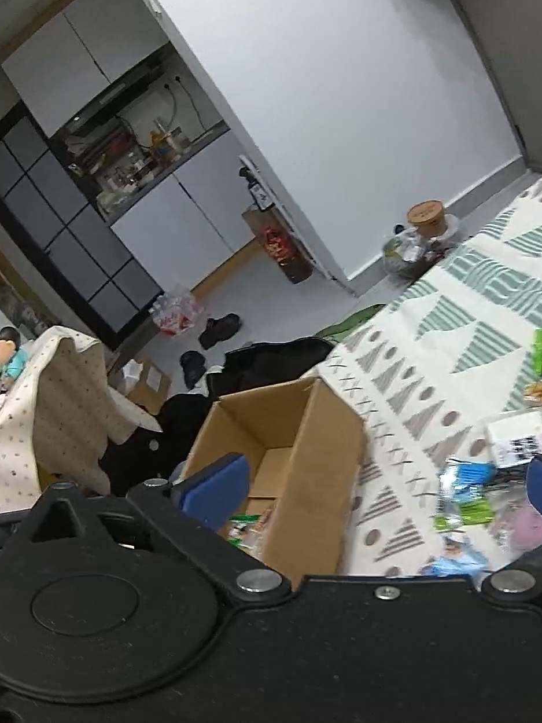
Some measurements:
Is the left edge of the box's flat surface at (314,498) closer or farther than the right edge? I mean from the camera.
closer
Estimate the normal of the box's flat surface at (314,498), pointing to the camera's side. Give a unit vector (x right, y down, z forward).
(0.64, -0.29, -0.71)
